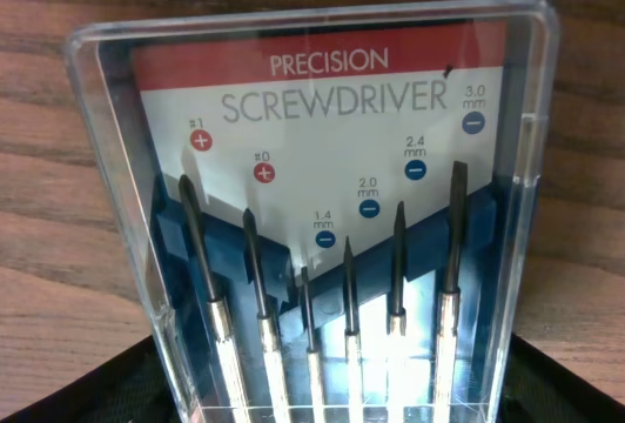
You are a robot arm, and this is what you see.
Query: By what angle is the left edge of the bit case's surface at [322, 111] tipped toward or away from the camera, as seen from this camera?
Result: 4° away
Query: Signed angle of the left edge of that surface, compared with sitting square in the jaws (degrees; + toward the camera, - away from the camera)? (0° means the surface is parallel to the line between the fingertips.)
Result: -1
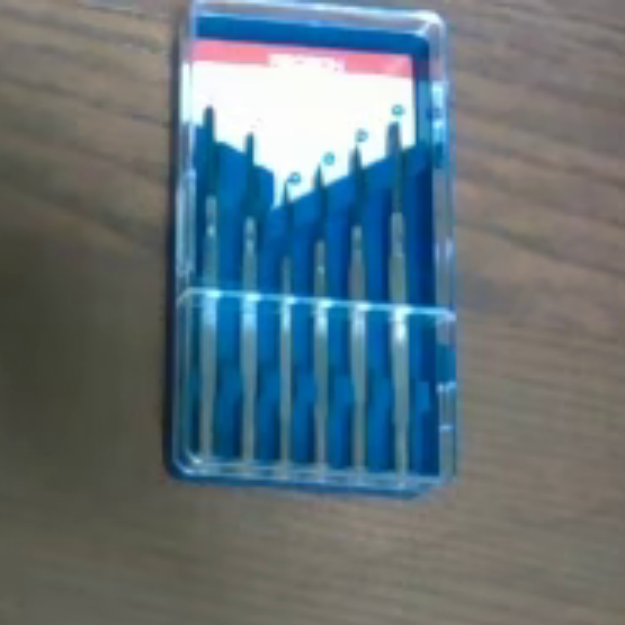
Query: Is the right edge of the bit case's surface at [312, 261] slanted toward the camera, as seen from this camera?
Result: no
